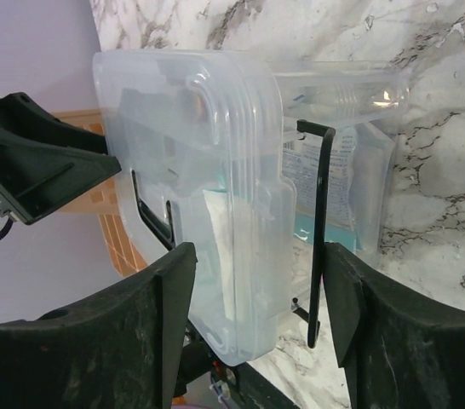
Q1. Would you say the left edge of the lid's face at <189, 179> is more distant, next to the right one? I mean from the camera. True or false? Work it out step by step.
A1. Normal (right, down, forward): x=-0.83, y=0.25, z=-0.50
Result: True.

